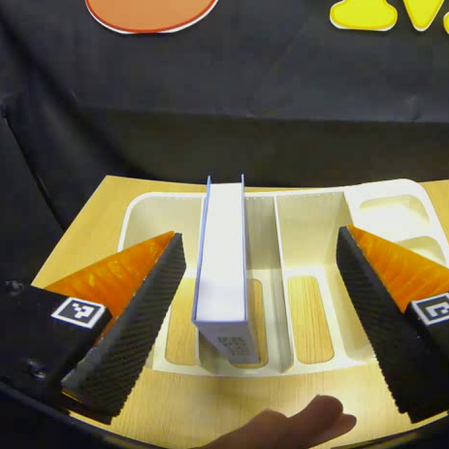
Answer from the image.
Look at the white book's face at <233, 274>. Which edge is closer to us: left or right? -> the right edge
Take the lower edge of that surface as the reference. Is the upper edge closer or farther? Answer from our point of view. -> farther
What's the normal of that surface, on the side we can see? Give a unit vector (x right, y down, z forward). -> x=-0.13, y=-0.67, z=-0.73
